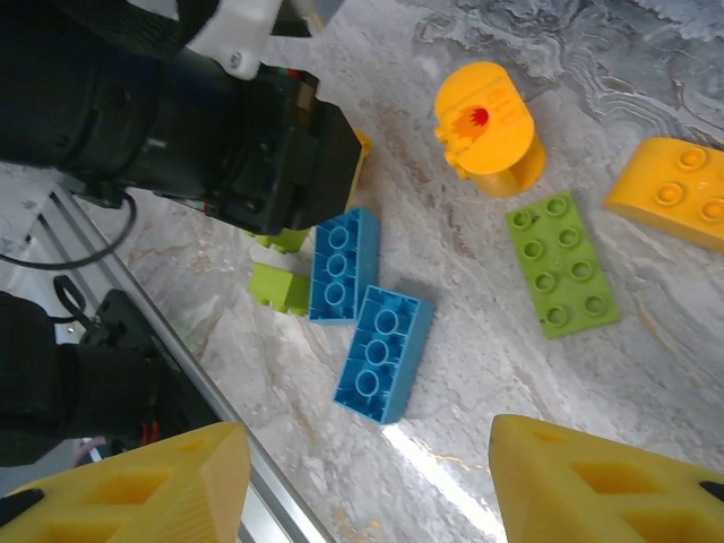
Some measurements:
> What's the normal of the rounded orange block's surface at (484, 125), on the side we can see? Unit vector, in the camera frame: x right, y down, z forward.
x=-0.52, y=-0.21, z=-0.83
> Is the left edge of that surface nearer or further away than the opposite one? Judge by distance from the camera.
Further away.
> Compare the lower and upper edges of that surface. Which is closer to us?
The lower edge.
